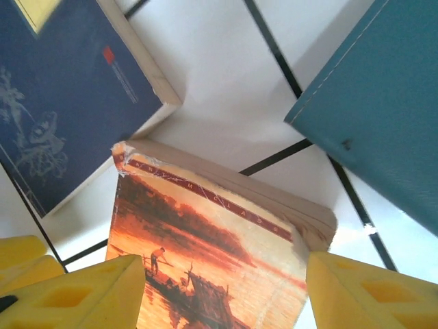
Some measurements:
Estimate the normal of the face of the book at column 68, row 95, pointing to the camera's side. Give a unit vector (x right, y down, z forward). (-0.36, 0.22, -0.91)
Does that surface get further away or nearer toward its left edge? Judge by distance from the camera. Further away.
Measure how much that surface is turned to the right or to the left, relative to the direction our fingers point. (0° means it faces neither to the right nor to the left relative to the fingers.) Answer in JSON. {"direction": "left", "degrees": 21}
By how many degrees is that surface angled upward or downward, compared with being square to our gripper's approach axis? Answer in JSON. {"direction": "up", "degrees": 12}
